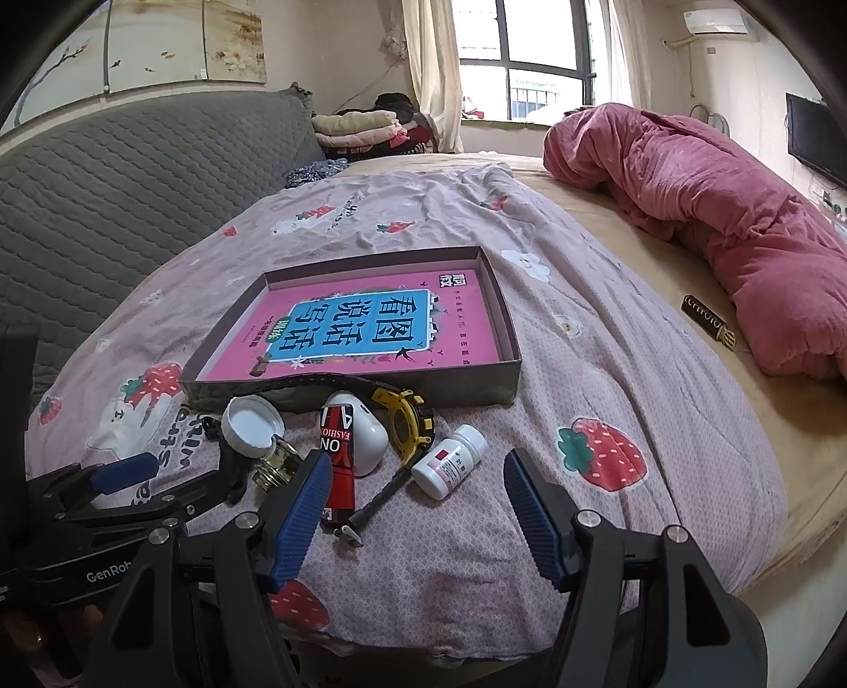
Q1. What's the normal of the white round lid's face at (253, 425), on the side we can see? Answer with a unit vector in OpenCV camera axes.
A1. x=0.62, y=-0.70, z=-0.36

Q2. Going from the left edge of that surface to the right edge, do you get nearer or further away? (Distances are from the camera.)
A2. further away

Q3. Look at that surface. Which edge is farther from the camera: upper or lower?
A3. upper

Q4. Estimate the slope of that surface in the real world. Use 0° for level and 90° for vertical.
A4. 43°

